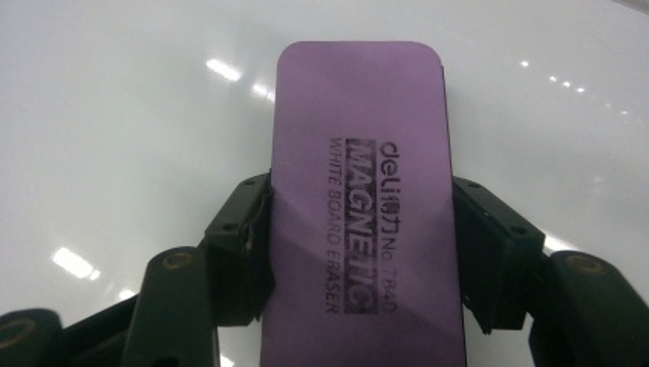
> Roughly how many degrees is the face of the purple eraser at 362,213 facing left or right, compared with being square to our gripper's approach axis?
3° left.
